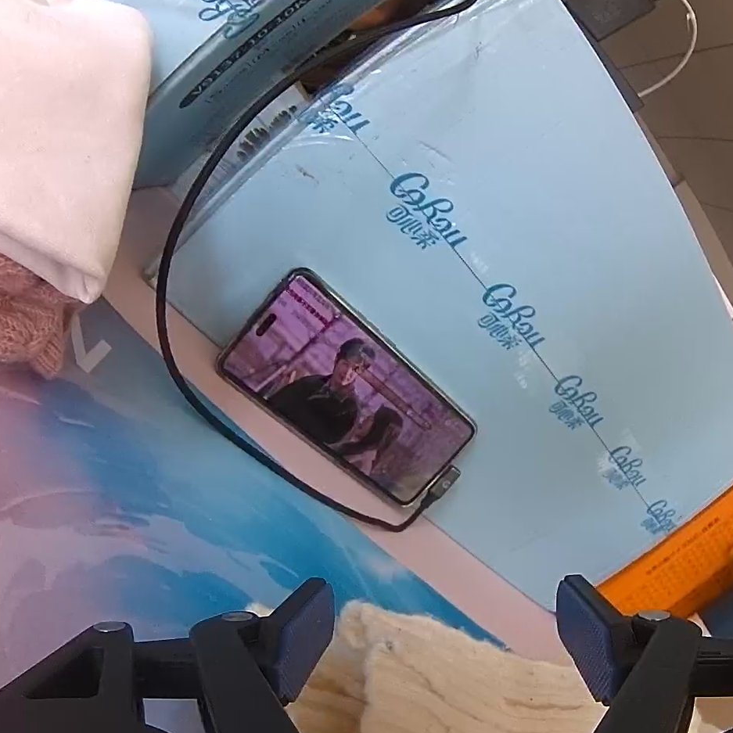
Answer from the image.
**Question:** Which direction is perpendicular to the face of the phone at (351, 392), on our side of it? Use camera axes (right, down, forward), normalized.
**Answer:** [0.30, 0.29, -0.91]

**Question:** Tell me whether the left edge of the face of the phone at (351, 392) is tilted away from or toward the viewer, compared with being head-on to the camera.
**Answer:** toward

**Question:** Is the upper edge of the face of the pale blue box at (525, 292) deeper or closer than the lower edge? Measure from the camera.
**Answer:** closer

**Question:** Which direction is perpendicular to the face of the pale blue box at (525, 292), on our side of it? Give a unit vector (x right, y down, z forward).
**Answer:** [0.15, 0.43, -0.89]

